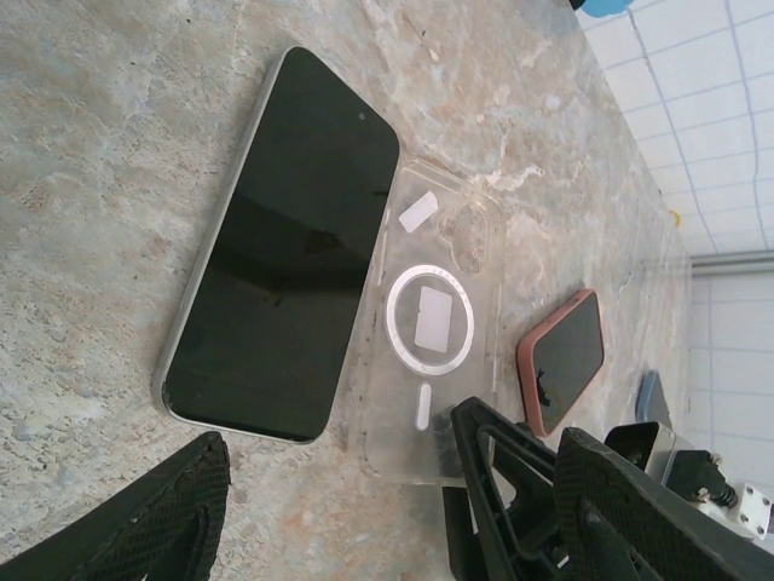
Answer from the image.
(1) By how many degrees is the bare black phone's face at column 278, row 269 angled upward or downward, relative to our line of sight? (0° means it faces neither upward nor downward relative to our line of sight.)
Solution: Up by 4 degrees.
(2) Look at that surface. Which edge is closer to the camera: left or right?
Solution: Left.
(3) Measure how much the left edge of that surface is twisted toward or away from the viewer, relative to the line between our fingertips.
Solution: Toward by 48 degrees.
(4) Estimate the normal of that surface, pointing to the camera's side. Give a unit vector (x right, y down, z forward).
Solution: x=0.74, y=-0.03, z=-0.67
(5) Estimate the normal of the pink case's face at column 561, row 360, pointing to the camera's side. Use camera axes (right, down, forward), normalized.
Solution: x=0.75, y=-0.04, z=-0.66
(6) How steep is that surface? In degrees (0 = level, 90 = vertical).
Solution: 1 degree.
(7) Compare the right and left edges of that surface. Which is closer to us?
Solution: Left.
